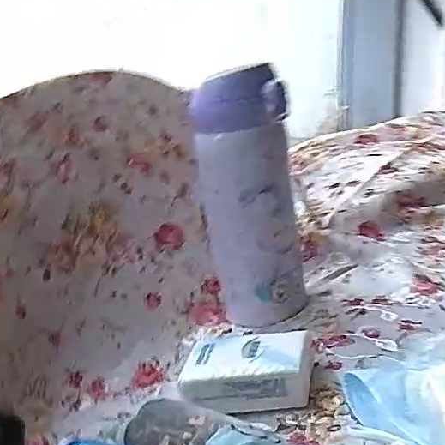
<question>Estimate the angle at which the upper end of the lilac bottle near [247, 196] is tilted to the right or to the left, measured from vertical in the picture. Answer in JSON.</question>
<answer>{"direction": "left", "degrees": 8}</answer>
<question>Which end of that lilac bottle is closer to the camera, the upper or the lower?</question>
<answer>upper</answer>
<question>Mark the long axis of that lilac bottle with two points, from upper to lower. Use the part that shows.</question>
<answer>[233, 69] and [268, 325]</answer>
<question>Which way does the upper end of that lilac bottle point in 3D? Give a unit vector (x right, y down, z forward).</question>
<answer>[-0.19, -0.94, -0.30]</answer>
